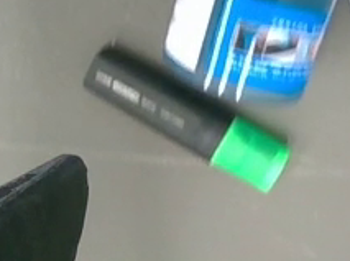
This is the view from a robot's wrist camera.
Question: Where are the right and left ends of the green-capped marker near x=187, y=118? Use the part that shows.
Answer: x=280, y=172 and x=91, y=63

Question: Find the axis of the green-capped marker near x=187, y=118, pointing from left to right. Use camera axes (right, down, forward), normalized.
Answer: [0.86, 0.51, -0.06]

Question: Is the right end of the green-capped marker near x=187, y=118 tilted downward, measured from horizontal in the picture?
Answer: Yes.

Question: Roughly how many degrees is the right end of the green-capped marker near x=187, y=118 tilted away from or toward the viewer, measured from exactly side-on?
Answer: Toward the viewer by 3°.

